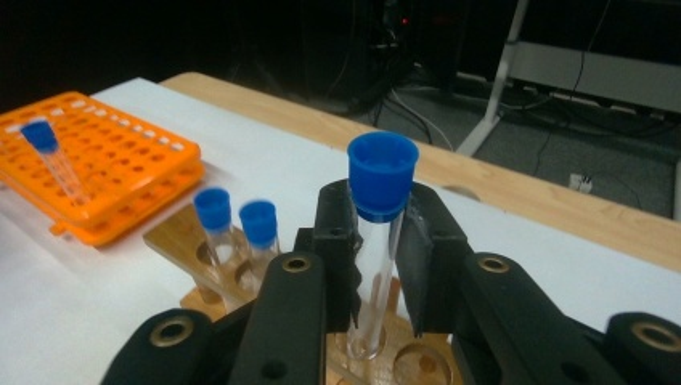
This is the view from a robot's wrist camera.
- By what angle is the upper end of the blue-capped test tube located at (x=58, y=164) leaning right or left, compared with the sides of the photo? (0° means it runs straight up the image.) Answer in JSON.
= {"direction": "left", "degrees": 32}
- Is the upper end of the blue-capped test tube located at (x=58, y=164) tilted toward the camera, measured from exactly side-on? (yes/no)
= yes
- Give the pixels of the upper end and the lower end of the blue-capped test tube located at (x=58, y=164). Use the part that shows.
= (x=31, y=122) and (x=83, y=204)
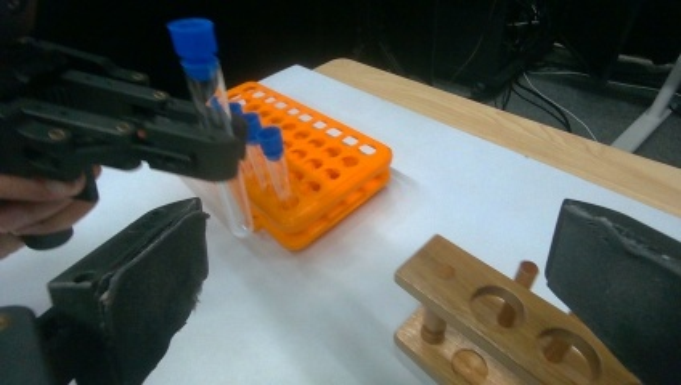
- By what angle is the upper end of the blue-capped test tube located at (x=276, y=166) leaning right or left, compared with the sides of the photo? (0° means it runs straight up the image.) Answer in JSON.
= {"direction": "left", "degrees": 13}
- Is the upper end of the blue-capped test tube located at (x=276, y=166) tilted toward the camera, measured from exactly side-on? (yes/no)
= yes
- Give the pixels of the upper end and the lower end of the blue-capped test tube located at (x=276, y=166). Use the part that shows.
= (x=267, y=127) and (x=285, y=204)
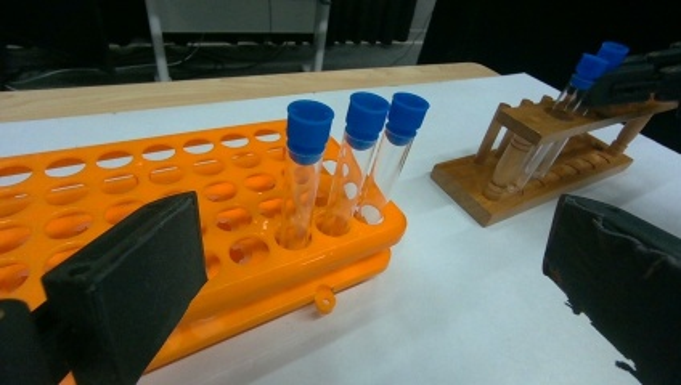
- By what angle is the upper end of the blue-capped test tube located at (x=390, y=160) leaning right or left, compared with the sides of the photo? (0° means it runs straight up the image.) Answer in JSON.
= {"direction": "right", "degrees": 23}
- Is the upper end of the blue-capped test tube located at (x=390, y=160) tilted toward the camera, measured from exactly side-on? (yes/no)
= yes
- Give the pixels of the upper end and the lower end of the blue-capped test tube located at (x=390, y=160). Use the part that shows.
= (x=418, y=95) and (x=364, y=221)
